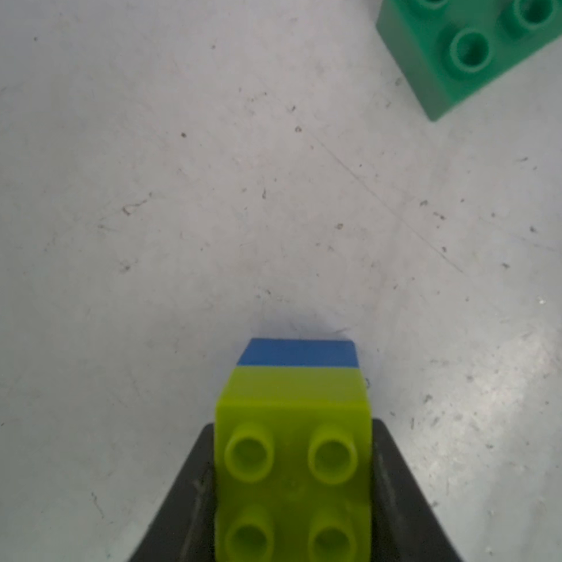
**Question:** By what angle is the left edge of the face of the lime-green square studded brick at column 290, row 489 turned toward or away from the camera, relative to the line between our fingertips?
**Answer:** Toward by 1°.

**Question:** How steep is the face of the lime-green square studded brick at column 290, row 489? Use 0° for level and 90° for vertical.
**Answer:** 7°.

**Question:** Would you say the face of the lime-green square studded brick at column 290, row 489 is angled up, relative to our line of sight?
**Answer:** Nope.

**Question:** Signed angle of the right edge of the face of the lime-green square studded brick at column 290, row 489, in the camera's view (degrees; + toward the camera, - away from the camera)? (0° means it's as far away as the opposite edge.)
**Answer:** -1

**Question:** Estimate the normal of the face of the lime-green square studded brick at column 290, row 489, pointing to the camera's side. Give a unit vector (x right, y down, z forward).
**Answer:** x=0.00, y=0.12, z=-0.99

